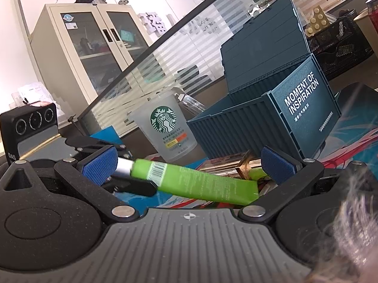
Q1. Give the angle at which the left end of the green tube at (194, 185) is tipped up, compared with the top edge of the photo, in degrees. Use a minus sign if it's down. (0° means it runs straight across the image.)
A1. 14

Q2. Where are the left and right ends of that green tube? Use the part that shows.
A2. (131, 166) and (258, 198)

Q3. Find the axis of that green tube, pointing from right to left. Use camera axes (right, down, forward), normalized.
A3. [-0.97, -0.26, 0.04]

